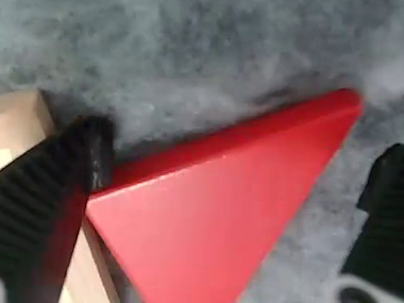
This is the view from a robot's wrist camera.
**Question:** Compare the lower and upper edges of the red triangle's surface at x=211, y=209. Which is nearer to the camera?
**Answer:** Upper

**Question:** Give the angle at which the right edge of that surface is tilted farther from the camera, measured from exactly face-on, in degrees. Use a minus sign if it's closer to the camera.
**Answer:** 10

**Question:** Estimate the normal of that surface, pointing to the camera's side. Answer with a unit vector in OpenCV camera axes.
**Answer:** (0.11, 0.68, -0.73)

